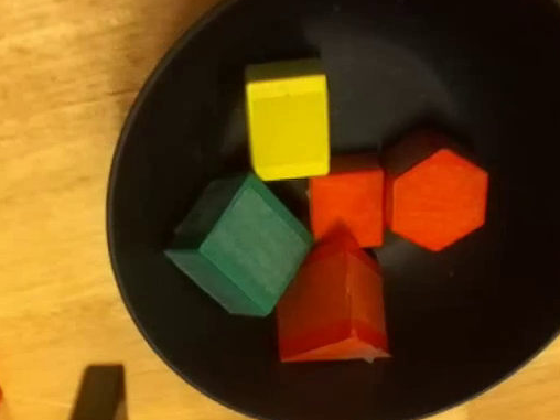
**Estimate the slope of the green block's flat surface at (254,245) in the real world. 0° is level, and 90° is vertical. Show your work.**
Normal (right, down, forward): (0.60, 0.11, -0.79)
Up: (0.05, 0.35, -0.94)
Result: 36°

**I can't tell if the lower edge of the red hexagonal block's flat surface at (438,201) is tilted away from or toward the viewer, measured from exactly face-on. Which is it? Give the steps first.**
Normal (right, down, forward): (0.07, 0.48, -0.88)
Result: away

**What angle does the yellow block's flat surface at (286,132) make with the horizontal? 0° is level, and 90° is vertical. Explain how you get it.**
Normal (right, down, forward): (0.04, 0.39, -0.92)
Up: (0.05, 0.35, -0.94)
Result: 3°

